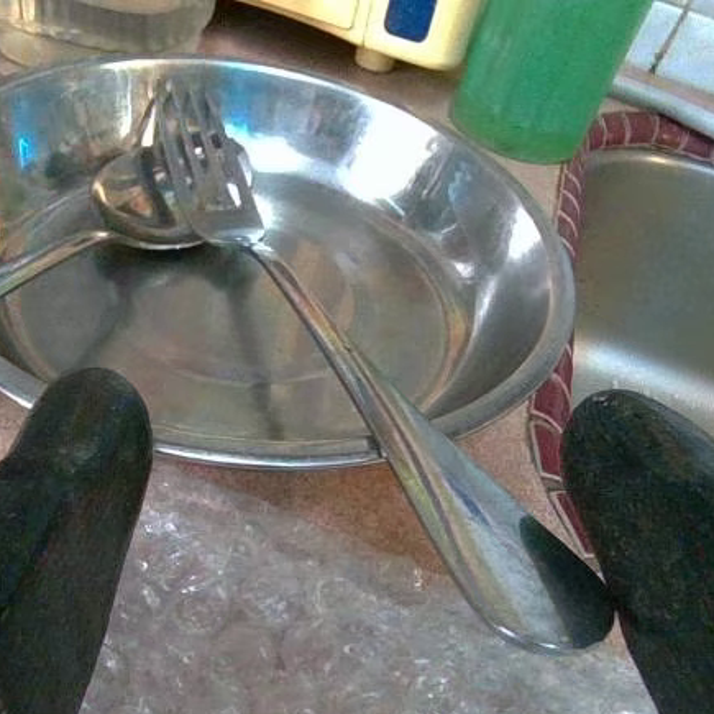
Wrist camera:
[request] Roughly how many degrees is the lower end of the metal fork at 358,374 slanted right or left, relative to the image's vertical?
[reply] Right by 38 deg
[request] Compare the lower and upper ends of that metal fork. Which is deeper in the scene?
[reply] Upper
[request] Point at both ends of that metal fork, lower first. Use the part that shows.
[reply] 577,655 and 142,99
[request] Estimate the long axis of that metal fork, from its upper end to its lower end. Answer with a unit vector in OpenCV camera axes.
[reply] [0.44, 0.55, -0.71]
